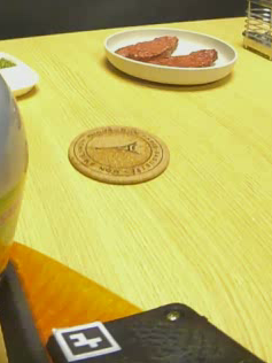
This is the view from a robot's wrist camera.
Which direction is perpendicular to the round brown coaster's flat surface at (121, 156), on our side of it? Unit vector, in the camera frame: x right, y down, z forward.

x=0.13, y=-0.76, z=-0.63

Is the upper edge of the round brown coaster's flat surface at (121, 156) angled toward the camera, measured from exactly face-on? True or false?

False.

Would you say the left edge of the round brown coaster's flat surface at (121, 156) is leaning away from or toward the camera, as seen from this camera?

Toward.

